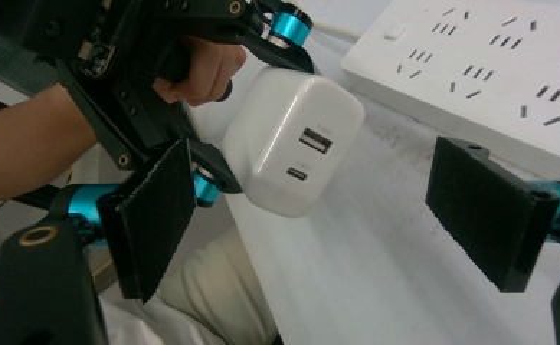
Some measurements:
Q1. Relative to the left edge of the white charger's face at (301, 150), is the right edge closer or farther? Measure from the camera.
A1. Farther

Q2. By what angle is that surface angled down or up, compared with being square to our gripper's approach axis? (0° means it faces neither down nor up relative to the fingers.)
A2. 0 degrees

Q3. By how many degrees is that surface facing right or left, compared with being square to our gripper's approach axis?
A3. 7 degrees right

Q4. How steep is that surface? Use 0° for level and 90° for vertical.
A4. 61 degrees

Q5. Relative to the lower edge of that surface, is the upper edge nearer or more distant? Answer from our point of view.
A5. Nearer

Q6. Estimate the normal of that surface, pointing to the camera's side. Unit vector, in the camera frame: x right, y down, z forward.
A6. (0.10, 0.31, -0.94)

